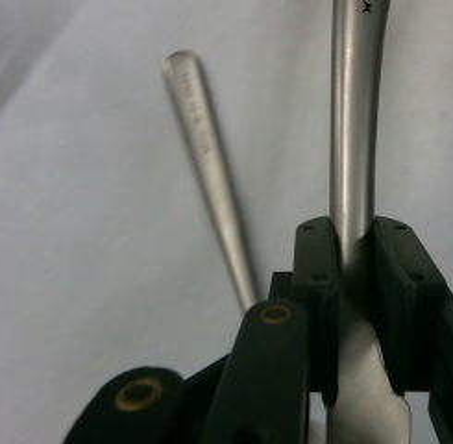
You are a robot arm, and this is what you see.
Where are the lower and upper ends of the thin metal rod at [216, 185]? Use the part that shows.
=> [253, 306] and [177, 52]
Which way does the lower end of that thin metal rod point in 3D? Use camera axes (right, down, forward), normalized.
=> (0.28, 0.95, -0.12)
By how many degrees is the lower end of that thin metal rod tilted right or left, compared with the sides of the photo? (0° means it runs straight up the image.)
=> 17 degrees right
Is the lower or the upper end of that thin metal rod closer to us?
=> the lower end
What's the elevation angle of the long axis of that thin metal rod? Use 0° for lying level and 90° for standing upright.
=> 0 degrees
